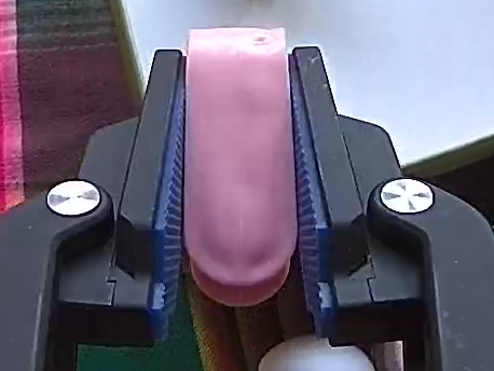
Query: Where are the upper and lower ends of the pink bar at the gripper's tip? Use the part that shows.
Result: x=237, y=28 and x=236, y=305
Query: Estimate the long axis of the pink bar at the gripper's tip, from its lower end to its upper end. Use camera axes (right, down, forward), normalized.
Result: [0.00, -0.98, 0.18]
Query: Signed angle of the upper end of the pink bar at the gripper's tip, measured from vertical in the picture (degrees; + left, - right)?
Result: 0
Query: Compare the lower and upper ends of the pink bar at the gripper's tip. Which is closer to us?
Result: lower
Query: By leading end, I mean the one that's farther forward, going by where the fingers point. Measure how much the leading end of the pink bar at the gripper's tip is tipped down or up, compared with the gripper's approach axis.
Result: 40 degrees up
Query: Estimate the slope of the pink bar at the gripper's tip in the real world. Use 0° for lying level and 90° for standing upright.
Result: 7 degrees
